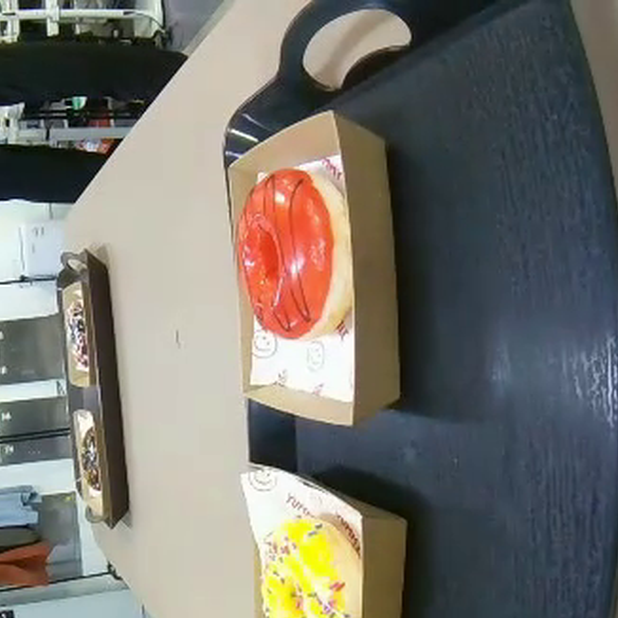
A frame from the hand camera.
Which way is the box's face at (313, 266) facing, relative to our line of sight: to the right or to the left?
Left

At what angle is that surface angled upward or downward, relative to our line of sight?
Down by 3 deg

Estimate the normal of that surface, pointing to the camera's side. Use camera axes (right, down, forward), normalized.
x=-0.81, y=0.06, z=-0.59

